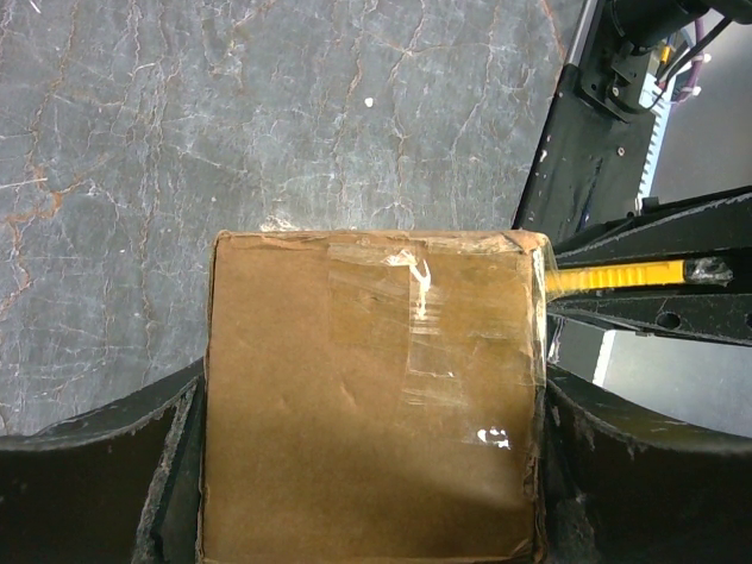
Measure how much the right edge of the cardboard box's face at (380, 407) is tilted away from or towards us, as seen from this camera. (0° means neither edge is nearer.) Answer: away from us by 1°
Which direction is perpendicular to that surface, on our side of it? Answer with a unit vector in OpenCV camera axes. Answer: [0.01, -0.12, -0.99]
